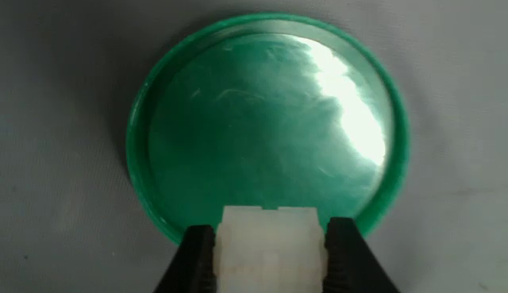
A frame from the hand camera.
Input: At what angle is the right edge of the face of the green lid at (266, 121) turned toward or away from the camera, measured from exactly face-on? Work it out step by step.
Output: Normal (right, down, forward): [0.04, 0.41, -0.91]
Result: away from the camera by 4°
